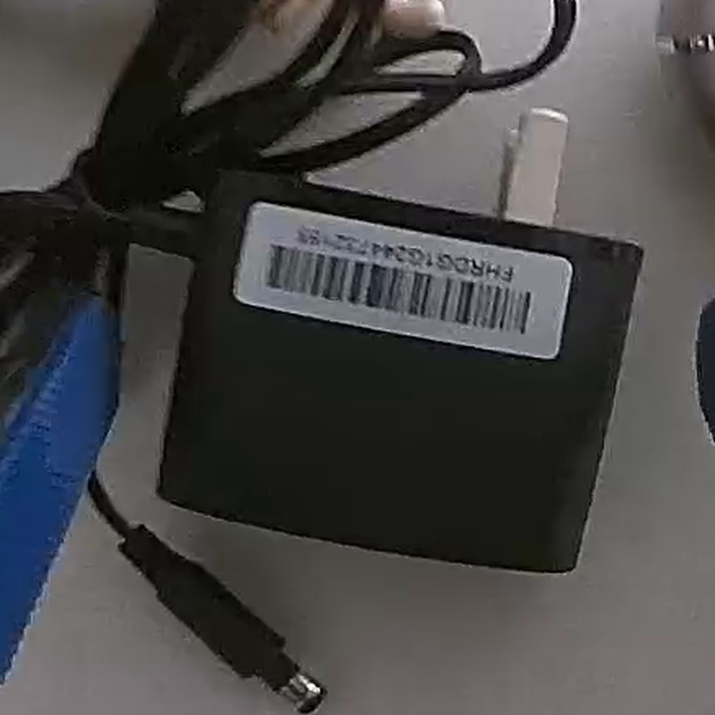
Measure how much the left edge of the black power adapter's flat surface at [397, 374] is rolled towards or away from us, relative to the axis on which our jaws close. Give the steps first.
Normal (right, down, forward): (-0.02, 0.11, -0.99)
Line between the fingertips: (1.00, 0.01, -0.03)
Result: towards by 1°
